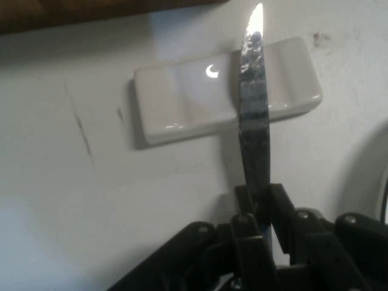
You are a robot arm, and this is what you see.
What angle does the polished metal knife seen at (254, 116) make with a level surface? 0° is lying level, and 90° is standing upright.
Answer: 1 degree
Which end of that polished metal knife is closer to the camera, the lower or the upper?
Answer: lower
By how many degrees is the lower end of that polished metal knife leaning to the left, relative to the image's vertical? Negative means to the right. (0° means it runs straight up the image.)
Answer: -2
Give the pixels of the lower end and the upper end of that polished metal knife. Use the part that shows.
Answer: (258, 224) and (251, 3)
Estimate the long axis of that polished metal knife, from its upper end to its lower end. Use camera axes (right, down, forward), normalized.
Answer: [0.00, 0.98, -0.18]
